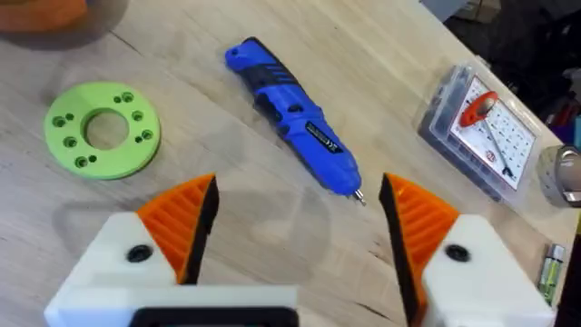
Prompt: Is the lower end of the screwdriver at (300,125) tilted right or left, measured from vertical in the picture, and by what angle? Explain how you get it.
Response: Ends: lower (362,205); upper (236,42)
Result: right by 38 degrees

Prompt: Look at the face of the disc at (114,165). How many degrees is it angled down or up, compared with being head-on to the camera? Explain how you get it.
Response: Normal (right, down, forward): x=0.38, y=-0.11, z=-0.92
Result: up by 6 degrees

